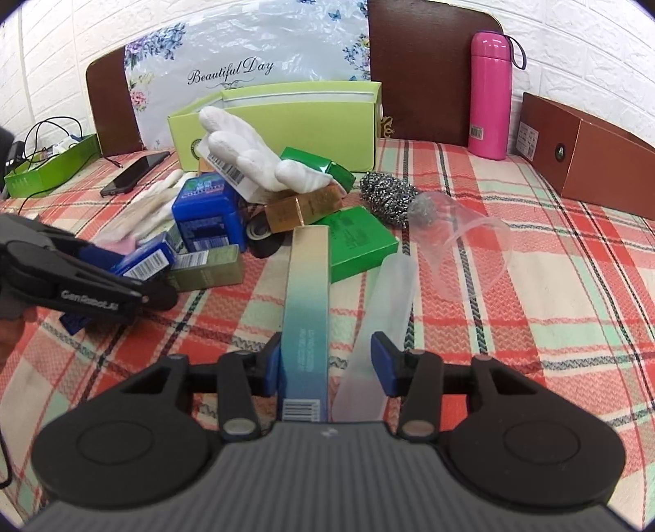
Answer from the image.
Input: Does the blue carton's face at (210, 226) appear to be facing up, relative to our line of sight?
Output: no
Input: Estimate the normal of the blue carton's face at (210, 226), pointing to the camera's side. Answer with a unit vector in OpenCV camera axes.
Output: (0.13, 0.65, -0.75)
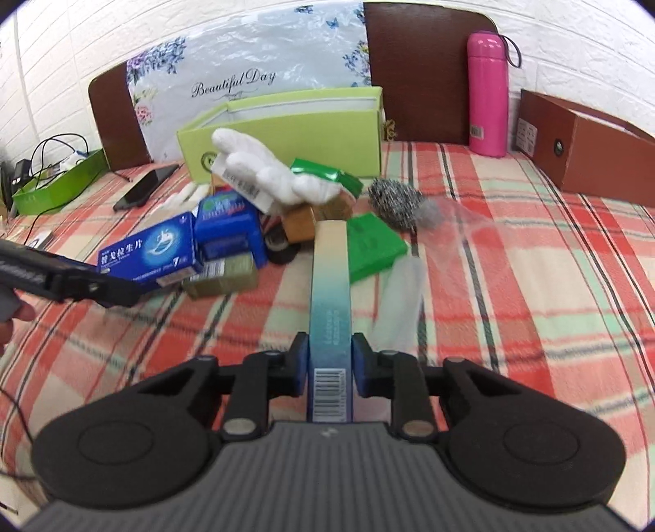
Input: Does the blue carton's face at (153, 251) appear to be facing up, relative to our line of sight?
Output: yes
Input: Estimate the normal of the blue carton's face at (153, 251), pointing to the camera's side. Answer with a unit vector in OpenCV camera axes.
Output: (-0.05, -0.55, -0.84)
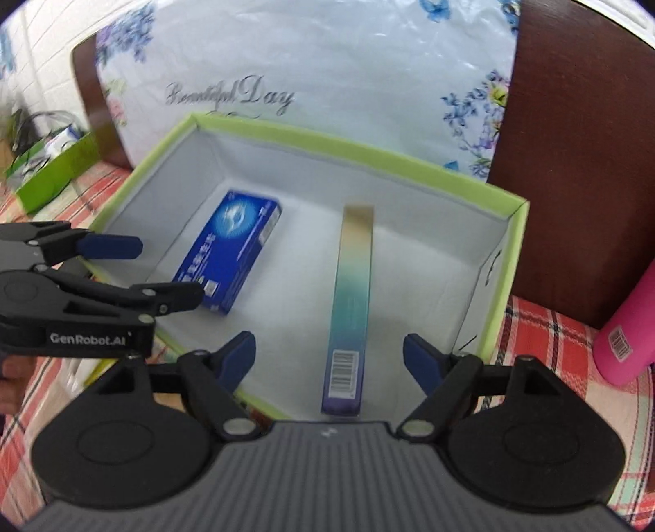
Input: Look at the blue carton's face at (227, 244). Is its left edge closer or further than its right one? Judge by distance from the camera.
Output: further
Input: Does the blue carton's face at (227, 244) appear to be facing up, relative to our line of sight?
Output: yes
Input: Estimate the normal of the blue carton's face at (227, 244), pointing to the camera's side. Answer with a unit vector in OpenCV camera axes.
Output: (-0.08, -0.45, -0.89)
